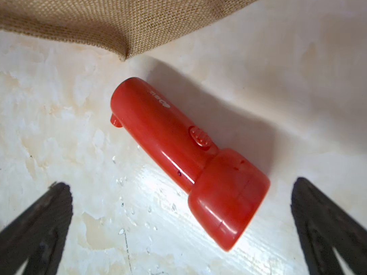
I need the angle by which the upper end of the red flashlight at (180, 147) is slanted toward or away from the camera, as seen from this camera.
away from the camera by 23 degrees
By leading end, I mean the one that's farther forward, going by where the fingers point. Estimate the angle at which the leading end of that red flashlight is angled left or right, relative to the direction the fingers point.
left by 46 degrees
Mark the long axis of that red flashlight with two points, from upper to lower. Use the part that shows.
(119, 84) and (251, 220)
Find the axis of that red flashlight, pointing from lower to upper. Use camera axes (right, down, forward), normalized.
(-0.70, -0.62, 0.36)
